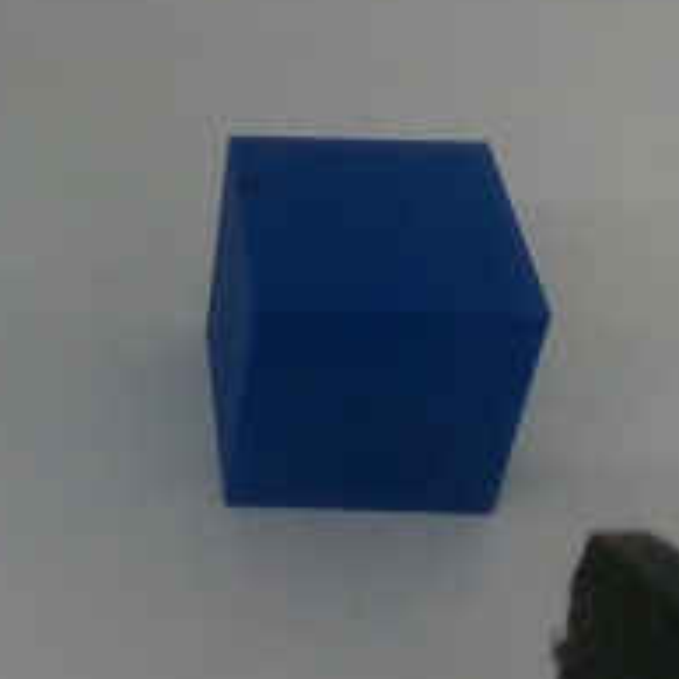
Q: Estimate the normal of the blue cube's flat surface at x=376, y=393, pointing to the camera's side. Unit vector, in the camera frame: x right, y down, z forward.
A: [0.11, 0.72, -0.69]
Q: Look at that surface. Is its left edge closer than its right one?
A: yep
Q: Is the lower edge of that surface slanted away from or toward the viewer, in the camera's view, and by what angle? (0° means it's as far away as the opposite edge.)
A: 48° away from the viewer
